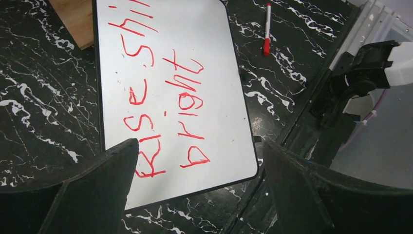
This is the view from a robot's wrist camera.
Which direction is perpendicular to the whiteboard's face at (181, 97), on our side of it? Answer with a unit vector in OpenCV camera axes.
(0.62, -0.25, -0.75)
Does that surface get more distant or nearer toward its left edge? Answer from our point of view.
nearer
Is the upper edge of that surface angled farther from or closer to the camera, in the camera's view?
farther from the camera
